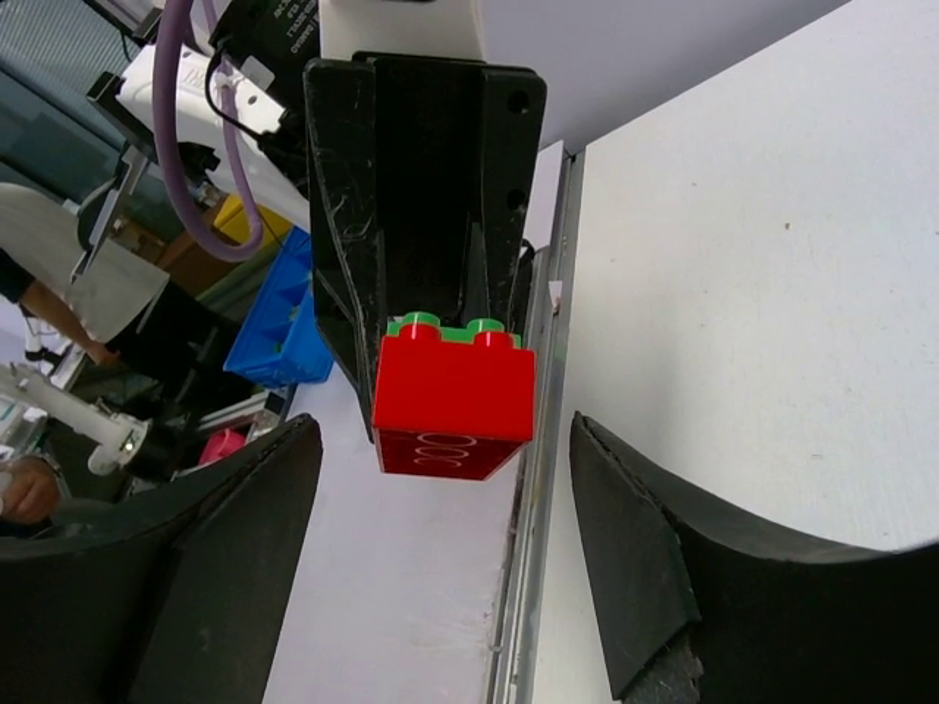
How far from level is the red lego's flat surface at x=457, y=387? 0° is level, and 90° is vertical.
50°.
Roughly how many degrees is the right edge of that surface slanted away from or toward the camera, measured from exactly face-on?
6° away.
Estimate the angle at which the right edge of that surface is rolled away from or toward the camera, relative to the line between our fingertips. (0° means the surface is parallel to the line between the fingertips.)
6° away.
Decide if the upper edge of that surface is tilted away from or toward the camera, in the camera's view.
Away.
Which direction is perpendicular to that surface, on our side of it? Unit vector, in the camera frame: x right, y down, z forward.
[0.11, -0.38, -0.92]
